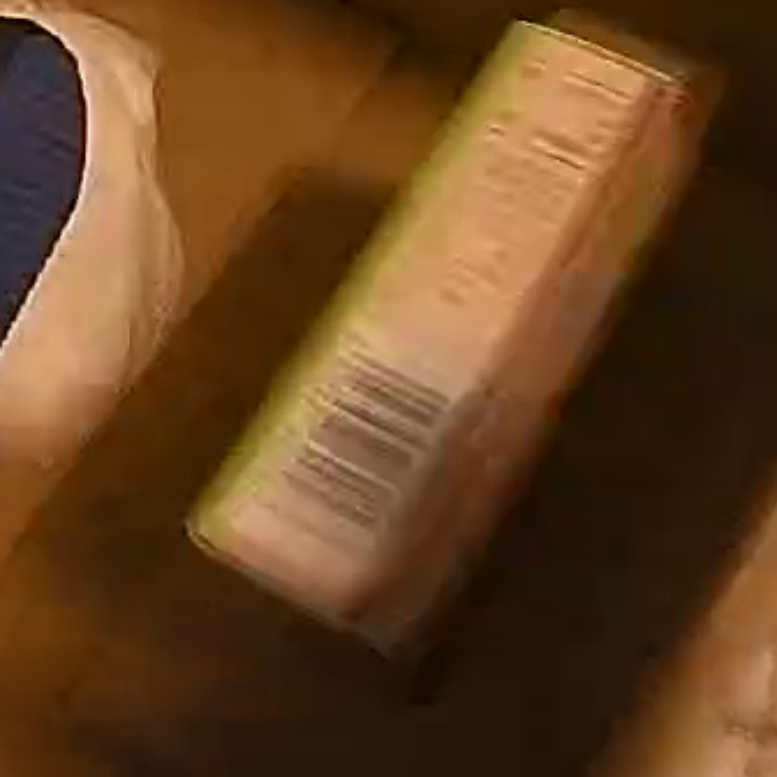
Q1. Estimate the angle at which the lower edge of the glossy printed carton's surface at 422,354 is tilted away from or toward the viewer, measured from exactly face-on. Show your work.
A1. Normal (right, down, forward): [0.02, -0.18, -0.98]
Result: Toward by 12°

